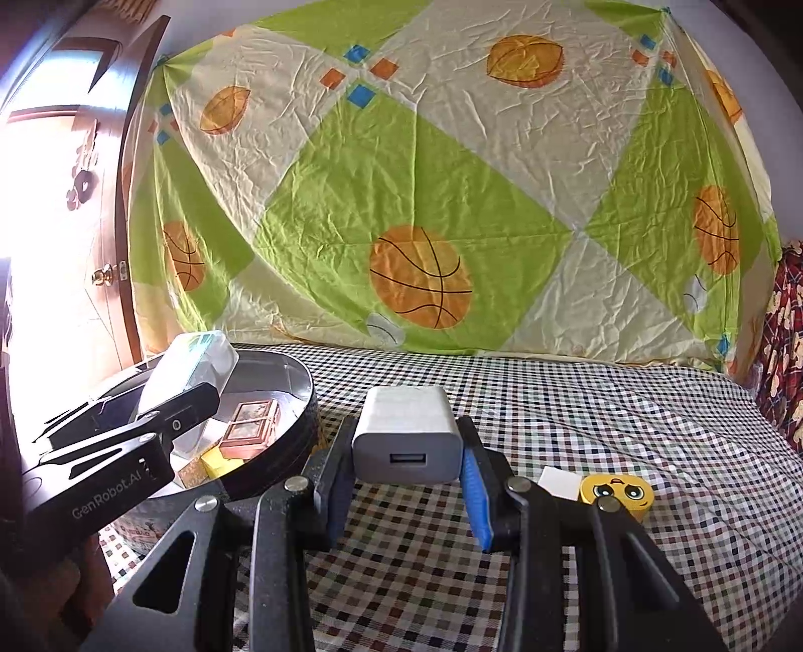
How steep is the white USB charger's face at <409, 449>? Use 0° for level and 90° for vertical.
80°
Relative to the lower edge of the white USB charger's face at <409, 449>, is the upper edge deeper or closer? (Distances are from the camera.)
Closer
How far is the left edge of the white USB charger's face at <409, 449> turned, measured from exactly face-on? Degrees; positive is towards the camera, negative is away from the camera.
0
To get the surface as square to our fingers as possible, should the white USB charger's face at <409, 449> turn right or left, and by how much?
Turn it right by 1°
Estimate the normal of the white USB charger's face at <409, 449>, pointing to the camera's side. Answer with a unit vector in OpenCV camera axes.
[-0.02, 0.09, -1.00]
